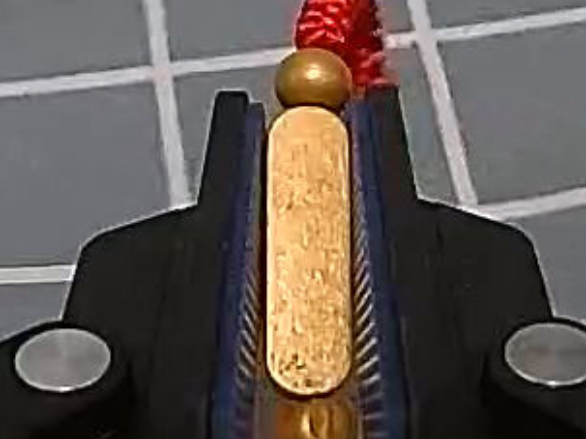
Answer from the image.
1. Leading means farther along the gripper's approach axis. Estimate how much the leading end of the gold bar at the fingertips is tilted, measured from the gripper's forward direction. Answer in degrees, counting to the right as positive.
0
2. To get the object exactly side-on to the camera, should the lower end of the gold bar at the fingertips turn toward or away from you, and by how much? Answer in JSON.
{"turn": "away", "degrees": 27}
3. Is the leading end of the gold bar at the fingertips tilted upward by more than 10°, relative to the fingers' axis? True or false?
true
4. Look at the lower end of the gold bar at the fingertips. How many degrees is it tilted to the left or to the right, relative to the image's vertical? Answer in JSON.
{"direction": "right", "degrees": 1}
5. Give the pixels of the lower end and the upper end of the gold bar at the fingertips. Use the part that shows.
(308, 397) and (304, 107)
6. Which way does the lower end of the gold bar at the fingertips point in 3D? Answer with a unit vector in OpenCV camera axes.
x=0.01, y=0.88, z=-0.48
